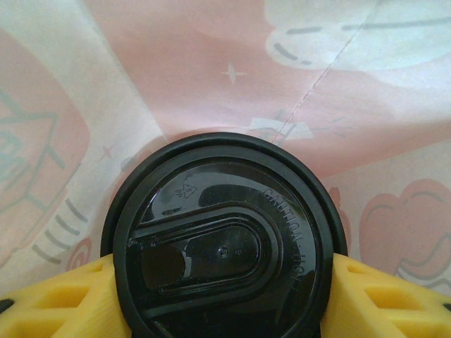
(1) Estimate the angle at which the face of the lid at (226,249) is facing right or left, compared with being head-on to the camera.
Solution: Right by 3°
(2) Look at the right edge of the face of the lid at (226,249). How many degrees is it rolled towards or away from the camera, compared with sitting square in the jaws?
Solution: Away by 4°
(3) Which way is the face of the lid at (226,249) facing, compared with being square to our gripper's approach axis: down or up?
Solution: Up
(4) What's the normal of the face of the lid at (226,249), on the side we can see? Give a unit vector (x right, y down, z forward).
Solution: (0.06, -0.26, -0.97)
